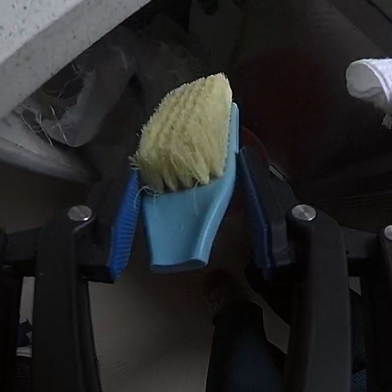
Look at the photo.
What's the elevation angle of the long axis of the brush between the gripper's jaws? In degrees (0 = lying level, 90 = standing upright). 11 degrees
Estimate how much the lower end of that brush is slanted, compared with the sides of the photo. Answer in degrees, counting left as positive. 8
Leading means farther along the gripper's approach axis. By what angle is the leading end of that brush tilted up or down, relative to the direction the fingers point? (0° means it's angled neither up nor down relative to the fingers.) Up by 40 degrees
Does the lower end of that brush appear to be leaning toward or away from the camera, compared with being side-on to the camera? Toward the camera
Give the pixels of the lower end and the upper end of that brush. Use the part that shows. [173, 274] and [201, 71]
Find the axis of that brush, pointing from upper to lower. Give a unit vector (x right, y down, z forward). [-0.12, 0.97, -0.21]
